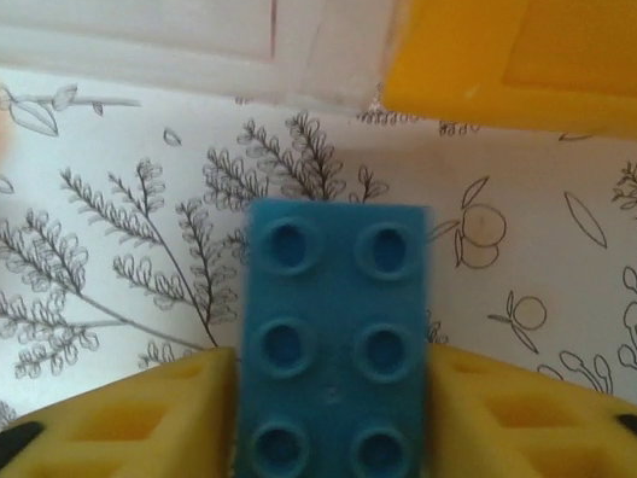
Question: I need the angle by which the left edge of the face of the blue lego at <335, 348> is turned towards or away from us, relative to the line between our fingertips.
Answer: Towards by 1°.

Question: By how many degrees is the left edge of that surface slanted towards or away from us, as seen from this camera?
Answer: Towards by 3°.

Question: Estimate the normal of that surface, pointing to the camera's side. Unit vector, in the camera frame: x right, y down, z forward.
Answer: x=0.02, y=0.04, z=-1.00

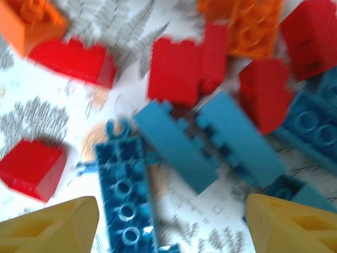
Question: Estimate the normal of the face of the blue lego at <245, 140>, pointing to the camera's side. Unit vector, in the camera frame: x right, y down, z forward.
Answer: x=-0.07, y=0.01, z=-1.00

